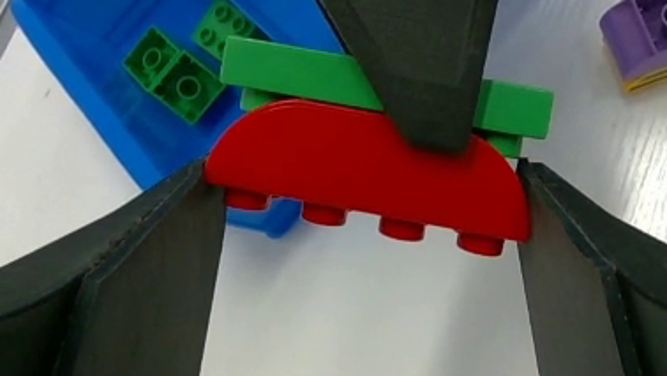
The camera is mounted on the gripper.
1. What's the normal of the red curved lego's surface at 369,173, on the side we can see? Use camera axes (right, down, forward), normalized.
(-0.14, 0.24, -0.96)
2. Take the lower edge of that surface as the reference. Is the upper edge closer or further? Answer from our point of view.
Closer
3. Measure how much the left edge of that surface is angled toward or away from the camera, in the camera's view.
Away by 5°
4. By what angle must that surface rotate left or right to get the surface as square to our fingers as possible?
Turn it right by 4°
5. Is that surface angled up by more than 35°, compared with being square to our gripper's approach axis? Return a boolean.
True
